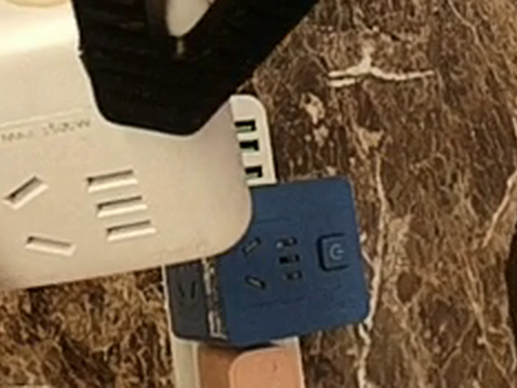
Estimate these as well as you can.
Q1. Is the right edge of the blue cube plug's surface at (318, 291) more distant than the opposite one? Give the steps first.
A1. Normal (right, down, forward): [0.43, -0.13, -0.90]
Result: yes

